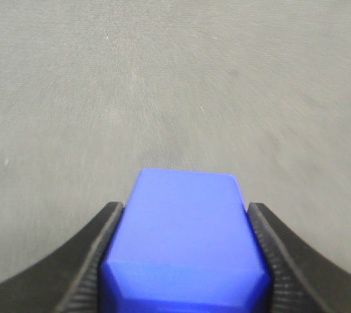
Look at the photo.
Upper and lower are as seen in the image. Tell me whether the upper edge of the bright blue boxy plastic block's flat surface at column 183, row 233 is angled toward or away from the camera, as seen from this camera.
away

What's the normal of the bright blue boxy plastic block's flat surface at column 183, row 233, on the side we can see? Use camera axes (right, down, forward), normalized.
x=0.06, y=-0.96, z=-0.28

